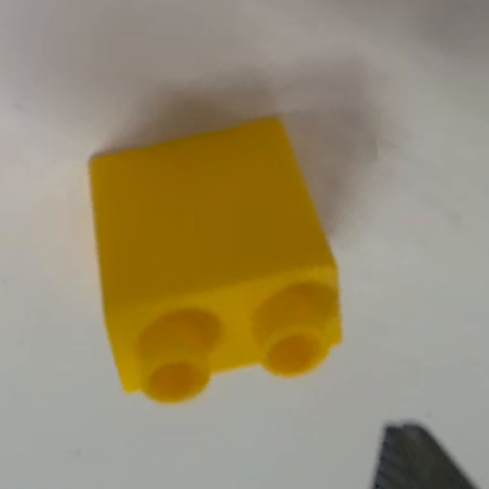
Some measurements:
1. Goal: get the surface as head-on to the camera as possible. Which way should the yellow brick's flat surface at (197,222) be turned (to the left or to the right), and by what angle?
turn it right by 6°
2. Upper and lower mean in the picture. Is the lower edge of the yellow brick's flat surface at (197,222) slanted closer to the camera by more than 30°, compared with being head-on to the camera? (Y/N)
Y
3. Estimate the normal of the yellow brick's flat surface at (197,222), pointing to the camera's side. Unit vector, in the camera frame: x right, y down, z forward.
[-0.04, -0.62, -0.78]
